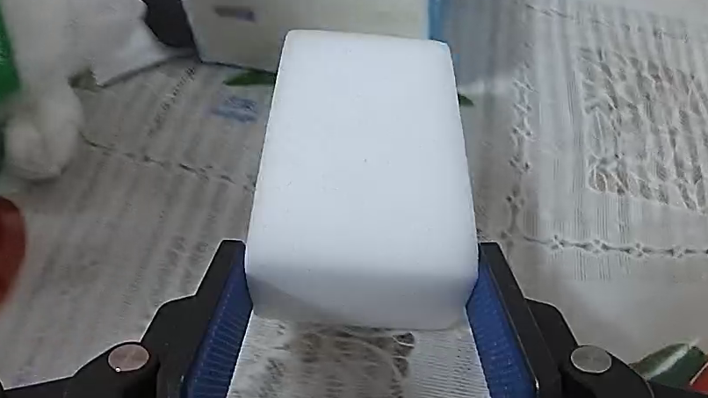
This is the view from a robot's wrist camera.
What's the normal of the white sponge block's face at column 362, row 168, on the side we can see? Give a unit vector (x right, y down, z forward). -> [0.03, -0.59, -0.80]
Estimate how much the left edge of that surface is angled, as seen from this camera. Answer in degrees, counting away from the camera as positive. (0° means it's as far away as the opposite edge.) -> -3
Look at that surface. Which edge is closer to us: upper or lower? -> lower
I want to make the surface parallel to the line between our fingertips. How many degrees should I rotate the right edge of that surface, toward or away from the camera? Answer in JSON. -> {"turn": "toward", "degrees": 2}
